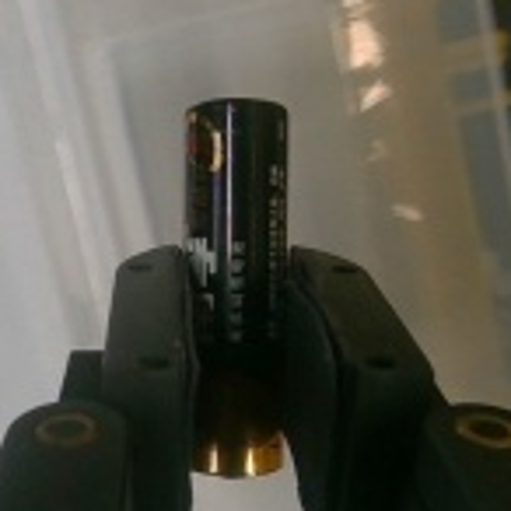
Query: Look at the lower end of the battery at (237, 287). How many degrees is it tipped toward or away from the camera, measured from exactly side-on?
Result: 3 degrees away.
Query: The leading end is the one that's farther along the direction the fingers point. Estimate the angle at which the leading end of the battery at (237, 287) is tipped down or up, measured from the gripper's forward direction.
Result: 75 degrees up.
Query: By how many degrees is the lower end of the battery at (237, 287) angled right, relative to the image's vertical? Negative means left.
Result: 1
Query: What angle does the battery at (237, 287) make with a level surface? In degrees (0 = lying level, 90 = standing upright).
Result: 5 degrees.
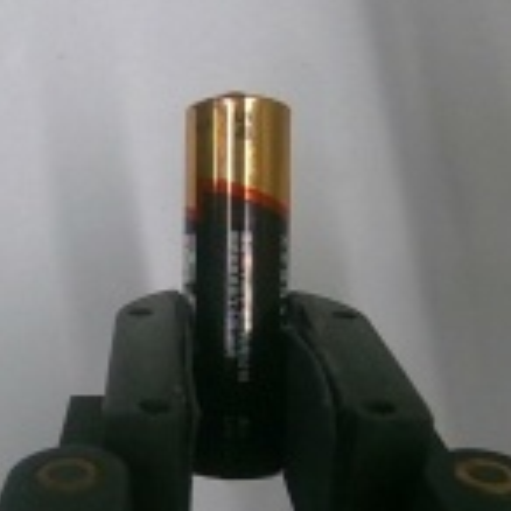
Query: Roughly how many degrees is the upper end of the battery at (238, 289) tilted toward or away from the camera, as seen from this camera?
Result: 7 degrees toward.
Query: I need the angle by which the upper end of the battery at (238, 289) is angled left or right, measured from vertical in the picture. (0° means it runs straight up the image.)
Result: 0 degrees.
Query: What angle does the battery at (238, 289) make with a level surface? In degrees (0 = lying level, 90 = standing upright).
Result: 8 degrees.
